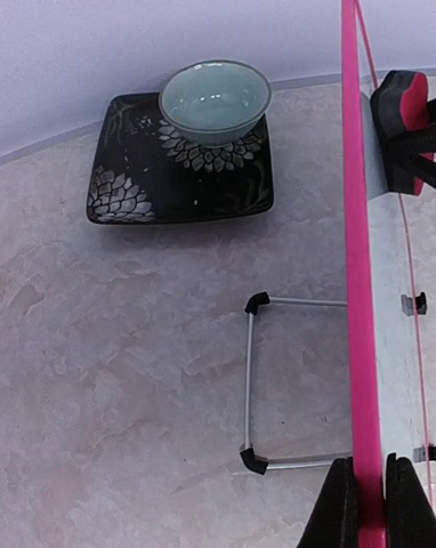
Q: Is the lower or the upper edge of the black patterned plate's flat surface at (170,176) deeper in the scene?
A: The upper edge
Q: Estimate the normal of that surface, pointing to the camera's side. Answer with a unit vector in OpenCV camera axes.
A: [-0.02, -0.45, -0.89]
